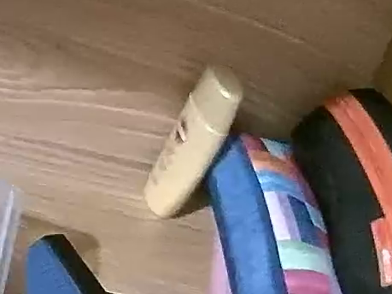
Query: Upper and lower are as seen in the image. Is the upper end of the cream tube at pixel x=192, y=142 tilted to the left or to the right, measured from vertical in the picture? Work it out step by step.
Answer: Ends: upper x=227, y=70; lower x=153, y=212
Result: right
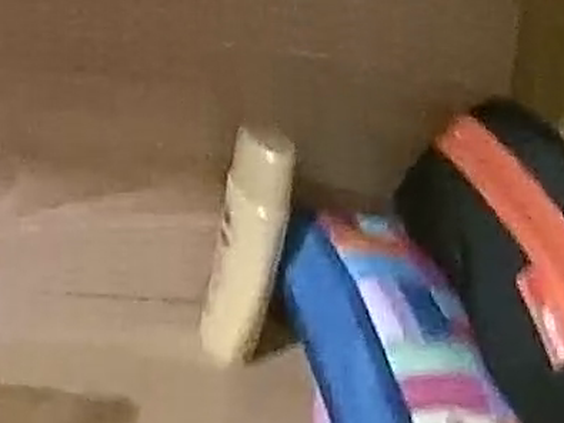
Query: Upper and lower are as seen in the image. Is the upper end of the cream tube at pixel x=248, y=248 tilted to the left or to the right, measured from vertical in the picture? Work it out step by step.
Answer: Ends: upper x=266, y=126; lower x=223, y=368
Result: right
